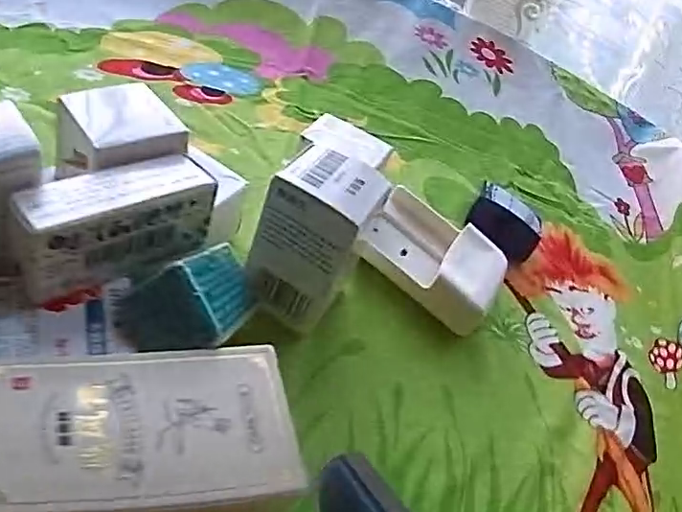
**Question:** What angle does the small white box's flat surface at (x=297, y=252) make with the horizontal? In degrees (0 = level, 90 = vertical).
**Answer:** 87°.

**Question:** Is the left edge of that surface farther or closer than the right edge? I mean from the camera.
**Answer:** Farther.

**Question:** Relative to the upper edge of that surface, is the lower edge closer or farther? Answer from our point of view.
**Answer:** Farther.

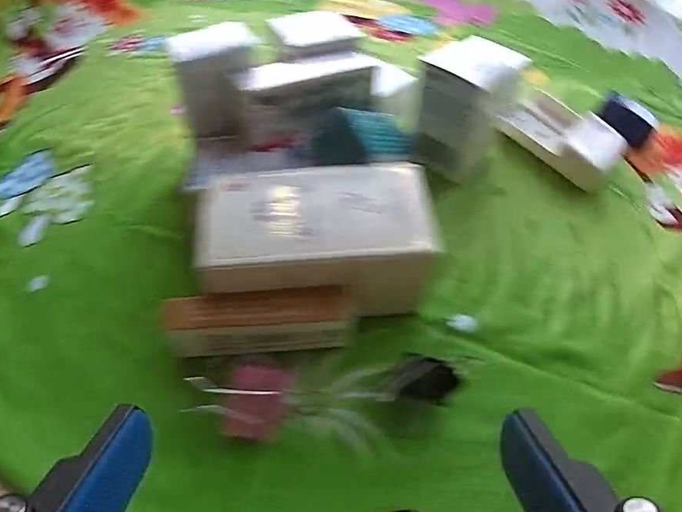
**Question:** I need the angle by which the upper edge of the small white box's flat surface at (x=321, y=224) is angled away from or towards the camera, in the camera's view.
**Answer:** 38° away.

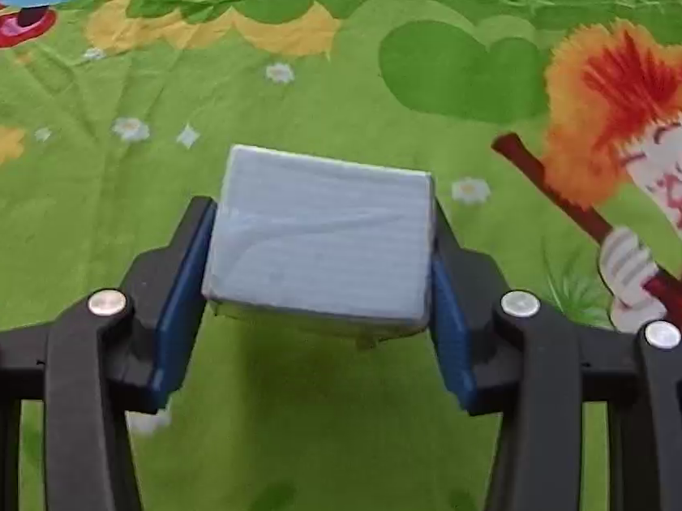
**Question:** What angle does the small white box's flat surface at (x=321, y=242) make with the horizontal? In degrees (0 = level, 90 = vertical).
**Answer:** 6°.

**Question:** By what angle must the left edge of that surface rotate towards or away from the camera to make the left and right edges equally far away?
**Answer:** Turn it 7° away from the camera.

